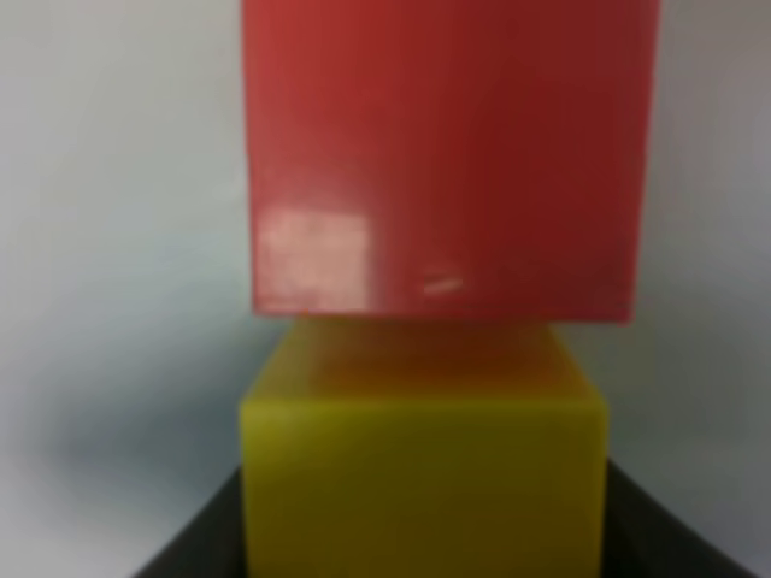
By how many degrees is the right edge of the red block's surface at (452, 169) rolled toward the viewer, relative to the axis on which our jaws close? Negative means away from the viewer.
4

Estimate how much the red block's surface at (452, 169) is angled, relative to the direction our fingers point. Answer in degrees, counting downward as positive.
-14

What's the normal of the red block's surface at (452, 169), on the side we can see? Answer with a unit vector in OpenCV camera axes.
[-0.07, 0.15, -0.99]

